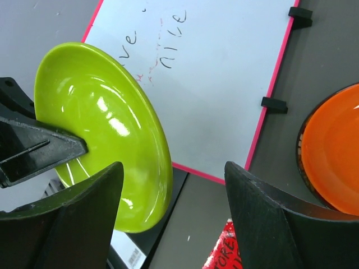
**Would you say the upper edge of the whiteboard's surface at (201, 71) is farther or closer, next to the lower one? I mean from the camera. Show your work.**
Normal (right, down, forward): x=-0.08, y=-0.18, z=-0.98
Result: Farther.

